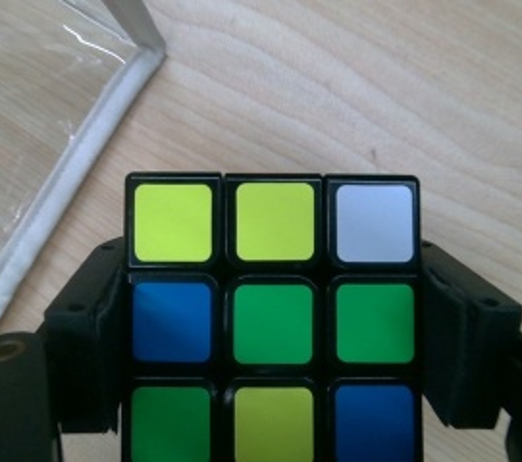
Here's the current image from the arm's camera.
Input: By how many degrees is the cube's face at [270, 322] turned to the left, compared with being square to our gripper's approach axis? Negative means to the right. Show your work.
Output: Normal (right, down, forward): x=0.08, y=-0.05, z=-1.00
Fingers: x=-0.09, y=-0.31, z=0.95
Result: 1
